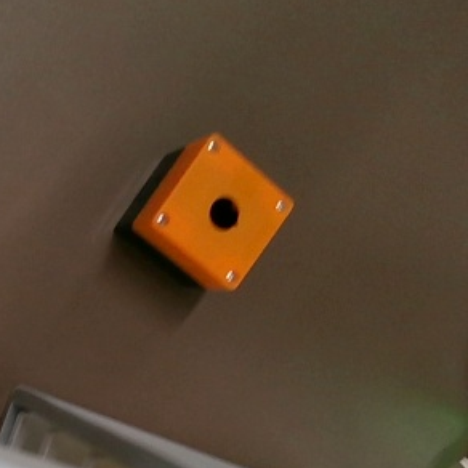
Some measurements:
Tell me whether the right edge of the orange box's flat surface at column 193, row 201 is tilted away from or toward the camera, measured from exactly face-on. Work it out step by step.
Normal (right, down, forward): x=0.53, y=-0.05, z=-0.84
Result: away from the camera

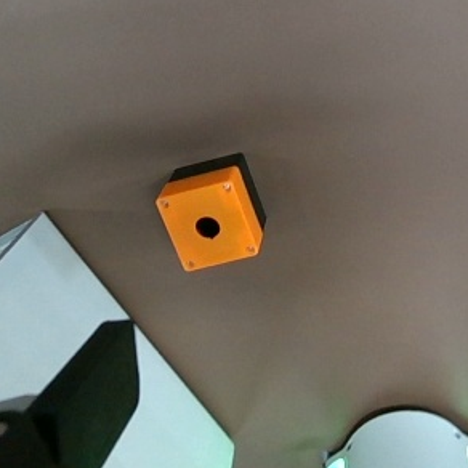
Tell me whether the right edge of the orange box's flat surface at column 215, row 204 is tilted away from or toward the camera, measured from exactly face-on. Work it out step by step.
Normal (right, down, forward): x=-0.17, y=0.52, z=-0.84
Result: toward the camera

